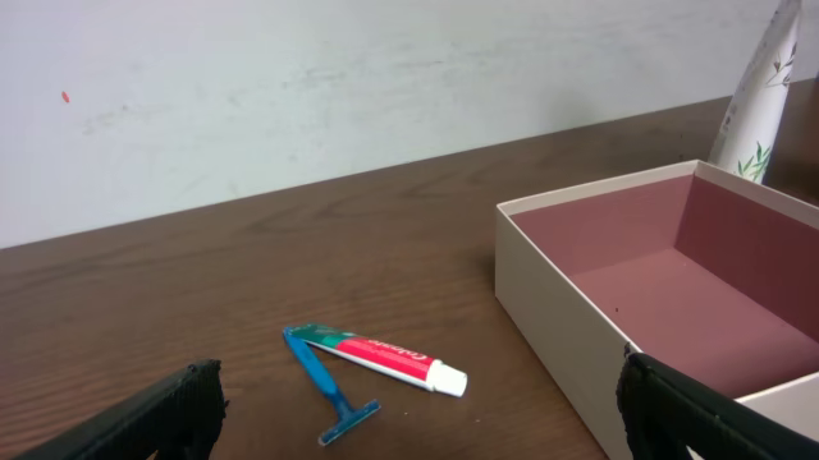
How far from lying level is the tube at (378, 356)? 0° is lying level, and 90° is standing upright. 1 deg
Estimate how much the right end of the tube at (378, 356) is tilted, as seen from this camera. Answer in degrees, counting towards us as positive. 28
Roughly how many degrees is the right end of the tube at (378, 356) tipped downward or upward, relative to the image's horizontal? Down by 19 deg
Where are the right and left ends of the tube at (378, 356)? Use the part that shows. (466, 386) and (292, 326)
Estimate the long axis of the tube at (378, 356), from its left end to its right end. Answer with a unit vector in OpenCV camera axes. [0.88, 0.16, -0.45]
